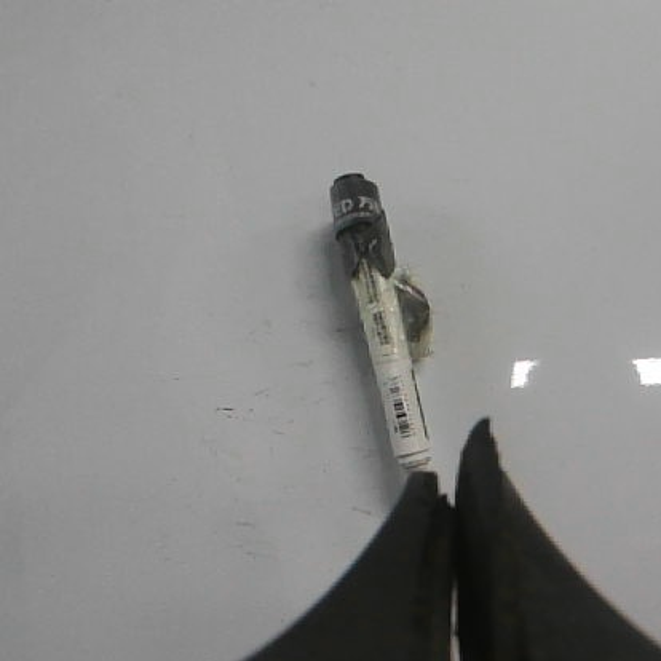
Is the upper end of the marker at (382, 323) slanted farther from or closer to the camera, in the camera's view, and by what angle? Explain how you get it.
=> Ends: upper (348, 174); lower (416, 469)
Axis, lower to upper (right, down, forward): x=-0.22, y=-0.97, z=0.07
Result: 4 degrees farther.
